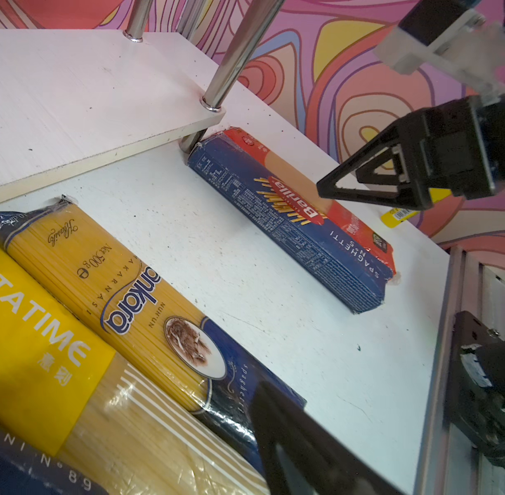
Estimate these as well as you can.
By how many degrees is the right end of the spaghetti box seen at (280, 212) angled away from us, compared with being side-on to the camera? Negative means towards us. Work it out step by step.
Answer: Ends: right (385, 300); left (197, 144)
Axis, left to right (right, down, forward): (0.73, 0.67, 0.13)
Result: 8
